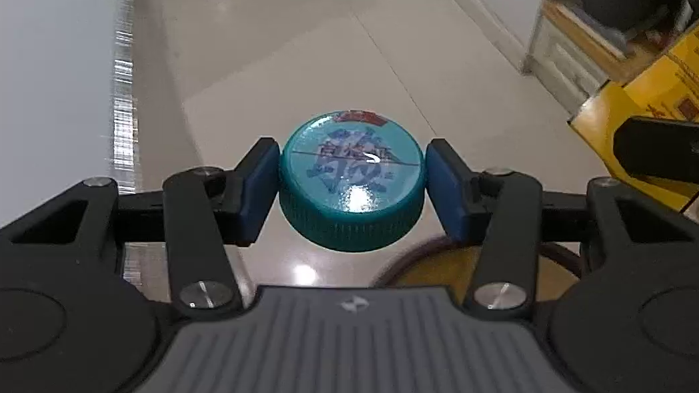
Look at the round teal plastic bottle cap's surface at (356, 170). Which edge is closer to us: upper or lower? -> lower
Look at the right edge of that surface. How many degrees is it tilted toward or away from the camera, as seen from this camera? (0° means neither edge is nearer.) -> 0°
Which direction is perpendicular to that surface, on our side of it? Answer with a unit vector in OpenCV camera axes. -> [0.00, -0.64, -0.76]
